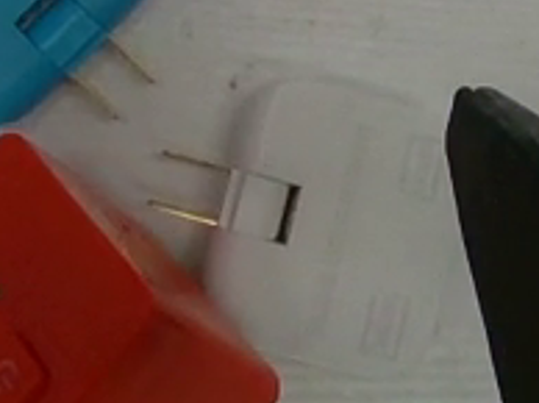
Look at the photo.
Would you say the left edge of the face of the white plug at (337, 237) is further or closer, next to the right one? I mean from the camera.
Closer
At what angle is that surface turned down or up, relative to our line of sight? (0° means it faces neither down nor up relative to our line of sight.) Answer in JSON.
{"direction": "down", "degrees": 6}
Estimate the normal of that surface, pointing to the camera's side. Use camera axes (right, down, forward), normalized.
(0.11, 0.08, -0.99)
